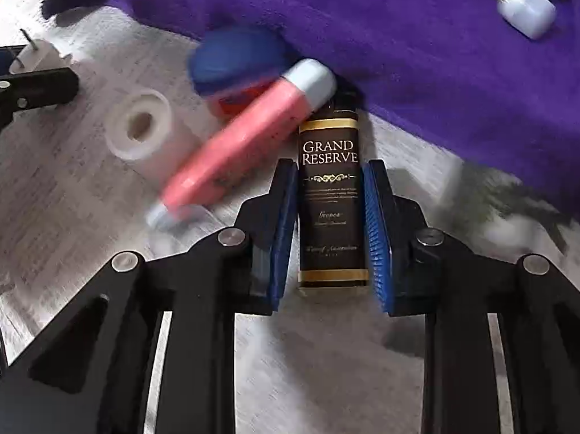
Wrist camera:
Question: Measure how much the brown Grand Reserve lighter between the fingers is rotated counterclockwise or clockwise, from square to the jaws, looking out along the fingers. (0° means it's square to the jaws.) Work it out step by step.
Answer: Ends: upper x=331, y=91; lower x=330, y=291
Axis, lower to upper (right, down, forward): (0.04, -0.99, 0.11)
Fingers: (0.10, -0.60, 0.79)
Result: 0°.

